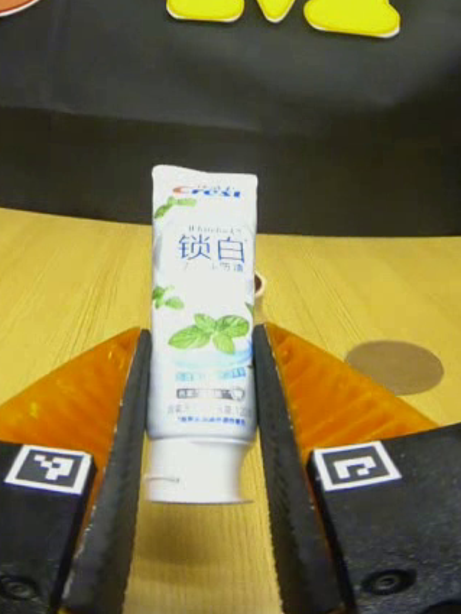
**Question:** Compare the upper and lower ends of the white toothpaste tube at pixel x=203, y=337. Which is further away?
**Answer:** the upper end

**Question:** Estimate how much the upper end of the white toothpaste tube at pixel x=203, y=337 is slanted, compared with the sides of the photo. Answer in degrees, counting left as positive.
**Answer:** -1

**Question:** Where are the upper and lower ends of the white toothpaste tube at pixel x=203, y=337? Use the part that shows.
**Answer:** x=207, y=166 and x=198, y=503

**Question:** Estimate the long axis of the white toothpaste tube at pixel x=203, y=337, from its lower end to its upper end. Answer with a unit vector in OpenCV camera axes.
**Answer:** (0.00, -0.97, 0.24)

